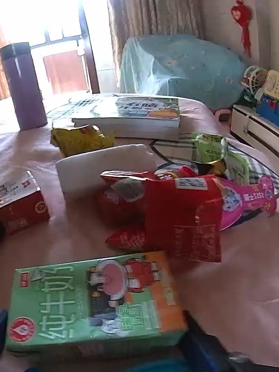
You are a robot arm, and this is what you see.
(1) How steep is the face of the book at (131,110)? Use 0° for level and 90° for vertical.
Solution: 2 degrees.
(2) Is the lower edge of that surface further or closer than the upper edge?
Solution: Closer.
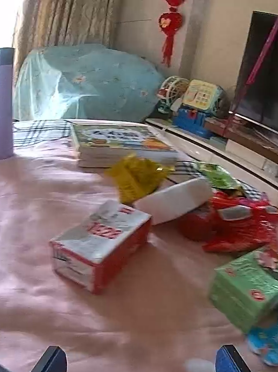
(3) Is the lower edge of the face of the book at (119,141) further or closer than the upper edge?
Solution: Closer.
